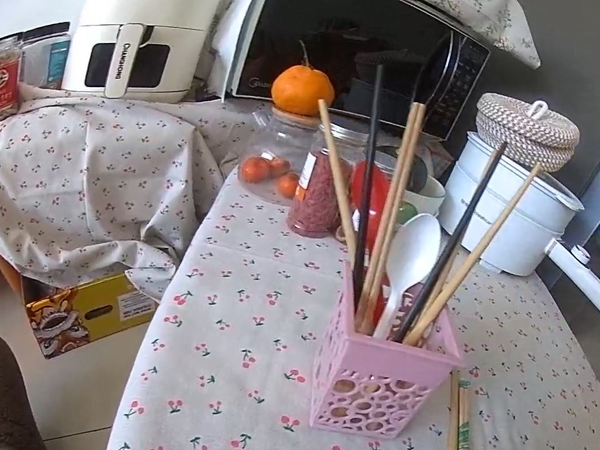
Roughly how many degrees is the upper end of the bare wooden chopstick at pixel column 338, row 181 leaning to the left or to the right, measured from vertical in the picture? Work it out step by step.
Ends: upper column 321, row 99; lower column 355, row 264
Result: 12° left
